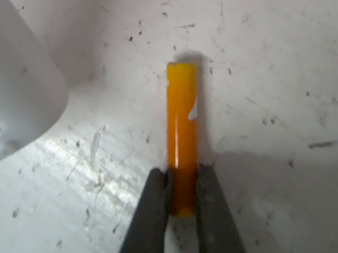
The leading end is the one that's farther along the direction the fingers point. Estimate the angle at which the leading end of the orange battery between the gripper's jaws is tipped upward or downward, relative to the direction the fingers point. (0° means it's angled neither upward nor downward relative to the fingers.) Upward by 54°.
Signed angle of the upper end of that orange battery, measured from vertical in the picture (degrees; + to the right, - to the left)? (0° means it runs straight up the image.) -1
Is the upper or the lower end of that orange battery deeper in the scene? The lower end.
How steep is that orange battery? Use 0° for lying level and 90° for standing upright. 1°.
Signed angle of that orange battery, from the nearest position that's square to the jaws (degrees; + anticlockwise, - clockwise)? 1
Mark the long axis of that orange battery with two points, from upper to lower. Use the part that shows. [181, 63] and [183, 216]
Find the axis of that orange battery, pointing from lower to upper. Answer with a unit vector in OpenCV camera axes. x=-0.01, y=-0.98, z=-0.18
